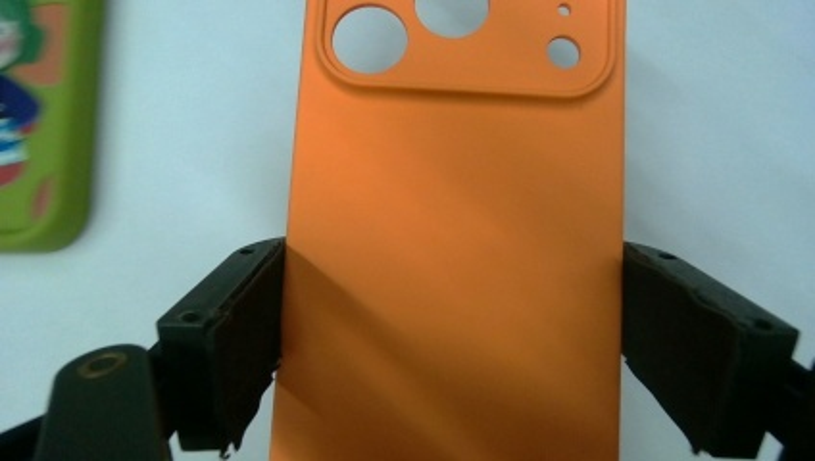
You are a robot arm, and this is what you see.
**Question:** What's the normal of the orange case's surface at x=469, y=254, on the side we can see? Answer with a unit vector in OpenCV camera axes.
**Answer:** x=-0.02, y=-0.05, z=-1.00

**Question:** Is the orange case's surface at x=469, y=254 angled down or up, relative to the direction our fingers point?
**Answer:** up

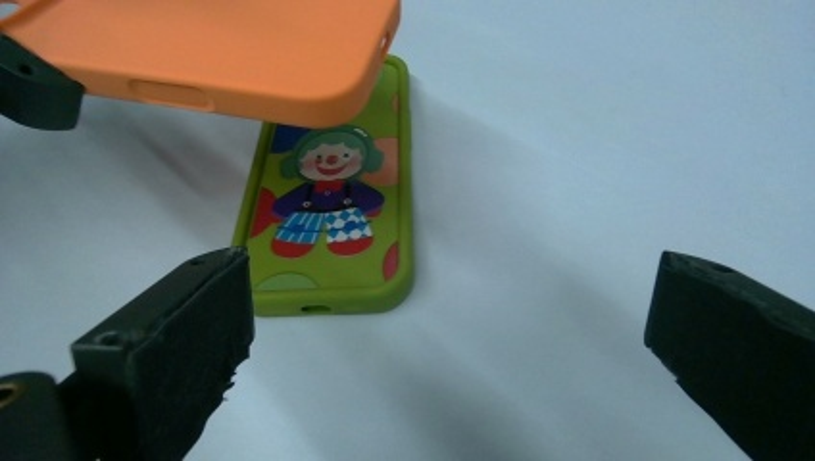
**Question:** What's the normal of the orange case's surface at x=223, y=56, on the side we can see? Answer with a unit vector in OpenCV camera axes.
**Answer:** x=0.01, y=-0.58, z=-0.82

